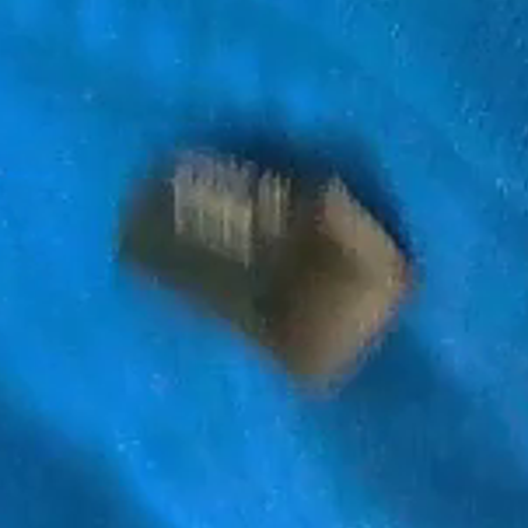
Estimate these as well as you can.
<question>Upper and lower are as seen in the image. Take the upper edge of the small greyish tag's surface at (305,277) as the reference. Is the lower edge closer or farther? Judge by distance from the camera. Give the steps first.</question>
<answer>Normal (right, down, forward): (-0.57, 0.25, -0.79)
Result: Farther</answer>
